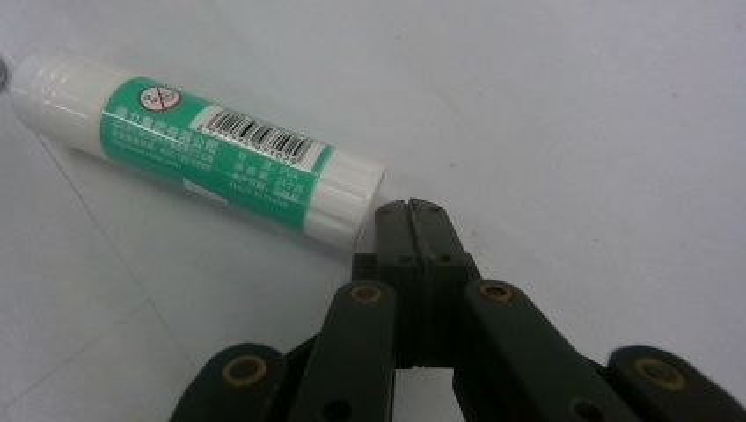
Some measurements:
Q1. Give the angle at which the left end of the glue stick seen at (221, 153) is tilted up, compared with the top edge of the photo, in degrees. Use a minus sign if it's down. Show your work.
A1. Ends: left (10, 77); right (370, 207)
Result: 20

